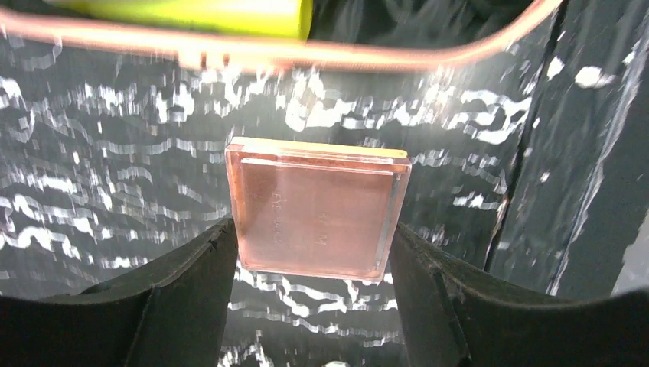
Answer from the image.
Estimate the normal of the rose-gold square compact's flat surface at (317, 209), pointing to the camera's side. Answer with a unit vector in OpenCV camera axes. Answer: x=-0.04, y=0.55, z=-0.83
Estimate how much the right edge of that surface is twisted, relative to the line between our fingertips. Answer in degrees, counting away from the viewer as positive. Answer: -3
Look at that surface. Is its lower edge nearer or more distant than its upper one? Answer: More distant
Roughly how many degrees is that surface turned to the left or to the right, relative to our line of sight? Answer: Left by 4°
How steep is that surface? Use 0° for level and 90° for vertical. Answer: 17°
